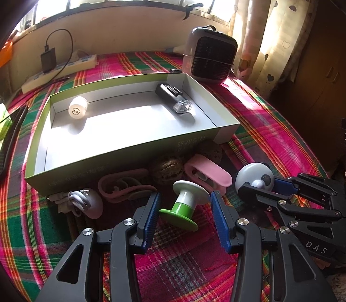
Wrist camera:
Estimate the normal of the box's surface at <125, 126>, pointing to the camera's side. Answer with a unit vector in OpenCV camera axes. (0.17, -0.60, -0.78)
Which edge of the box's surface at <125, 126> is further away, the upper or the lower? Upper
